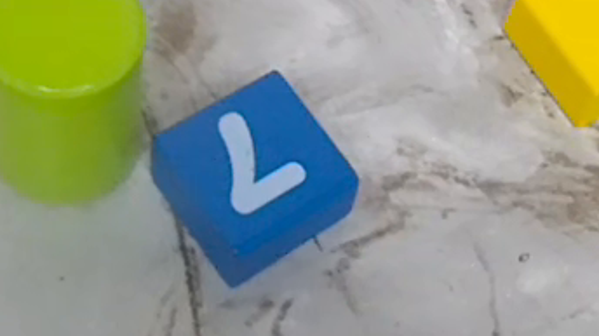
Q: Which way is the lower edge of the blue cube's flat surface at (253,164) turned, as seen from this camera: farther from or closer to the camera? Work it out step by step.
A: Normal (right, down, forward): [0.16, -0.48, -0.86]
Result: Closer.
